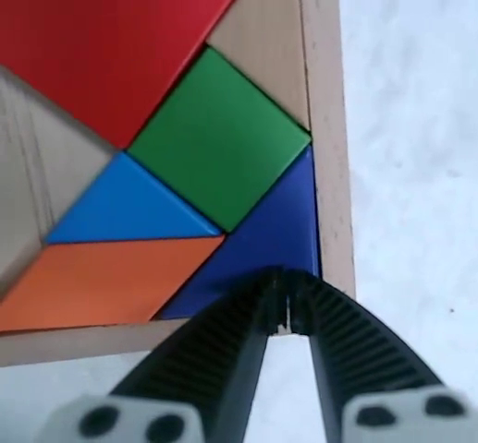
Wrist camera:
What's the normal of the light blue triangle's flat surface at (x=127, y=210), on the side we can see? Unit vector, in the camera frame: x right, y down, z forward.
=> [-0.07, 0.31, -0.95]
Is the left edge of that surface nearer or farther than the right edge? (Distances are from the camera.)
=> Farther.
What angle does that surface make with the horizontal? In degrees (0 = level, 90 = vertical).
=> 5°.
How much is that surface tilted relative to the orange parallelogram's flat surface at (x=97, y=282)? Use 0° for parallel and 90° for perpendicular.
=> 2°.
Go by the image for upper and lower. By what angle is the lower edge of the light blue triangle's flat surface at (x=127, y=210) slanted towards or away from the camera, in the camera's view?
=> 17° away.
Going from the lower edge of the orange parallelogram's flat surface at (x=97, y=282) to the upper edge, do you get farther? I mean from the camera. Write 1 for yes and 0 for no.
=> 0
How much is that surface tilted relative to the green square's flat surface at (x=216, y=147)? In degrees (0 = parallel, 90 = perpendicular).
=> 3°.
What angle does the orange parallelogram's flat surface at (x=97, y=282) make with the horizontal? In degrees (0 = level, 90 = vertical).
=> 7°.
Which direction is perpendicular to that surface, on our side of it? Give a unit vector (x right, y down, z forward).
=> [-0.04, 0.32, -0.95]
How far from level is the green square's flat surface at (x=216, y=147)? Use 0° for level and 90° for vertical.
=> 4°.
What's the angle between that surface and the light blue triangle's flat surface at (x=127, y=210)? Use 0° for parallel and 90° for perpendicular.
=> 1°.
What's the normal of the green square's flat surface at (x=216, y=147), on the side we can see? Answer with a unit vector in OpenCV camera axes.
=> [-0.07, 0.28, -0.96]
